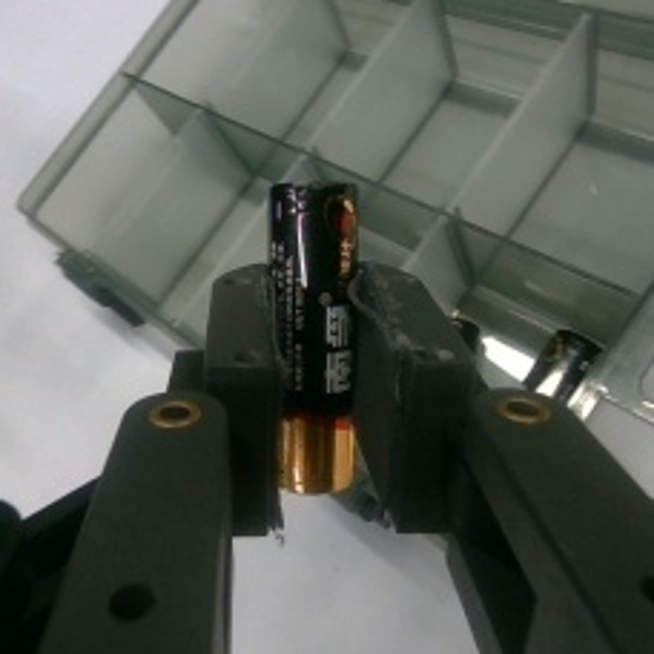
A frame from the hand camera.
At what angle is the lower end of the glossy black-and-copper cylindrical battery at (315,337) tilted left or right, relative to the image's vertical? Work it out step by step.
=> Ends: lower (320,492); upper (311,183)
Result: Right by 2 degrees
